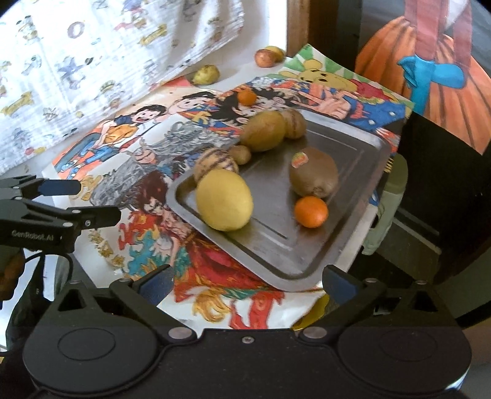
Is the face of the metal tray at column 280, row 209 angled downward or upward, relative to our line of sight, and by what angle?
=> up by 39 deg
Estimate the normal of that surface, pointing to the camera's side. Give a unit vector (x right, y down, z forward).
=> (-0.08, -0.67, -0.74)
